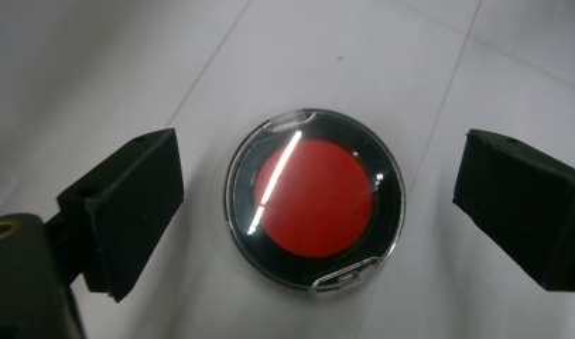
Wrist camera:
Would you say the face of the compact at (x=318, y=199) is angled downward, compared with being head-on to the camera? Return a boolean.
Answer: false
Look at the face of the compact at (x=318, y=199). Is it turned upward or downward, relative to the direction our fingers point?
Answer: up
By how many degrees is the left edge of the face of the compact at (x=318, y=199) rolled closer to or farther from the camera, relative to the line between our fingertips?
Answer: closer by 6 degrees
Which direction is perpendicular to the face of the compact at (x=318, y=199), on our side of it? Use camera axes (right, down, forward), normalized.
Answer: [0.07, -0.26, -0.96]
